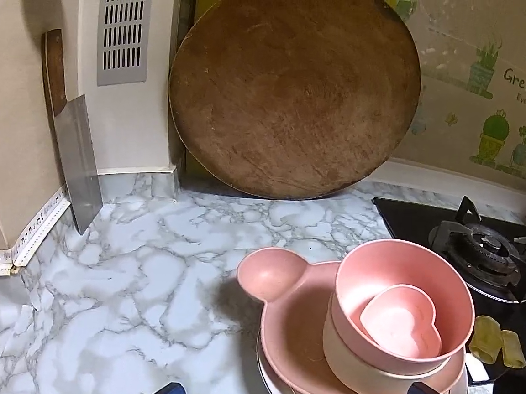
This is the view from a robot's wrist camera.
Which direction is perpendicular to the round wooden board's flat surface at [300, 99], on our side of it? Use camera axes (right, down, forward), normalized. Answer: [0.13, 0.50, -0.86]
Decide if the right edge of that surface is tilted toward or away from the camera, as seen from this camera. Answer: away
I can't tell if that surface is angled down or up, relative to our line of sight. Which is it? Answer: down
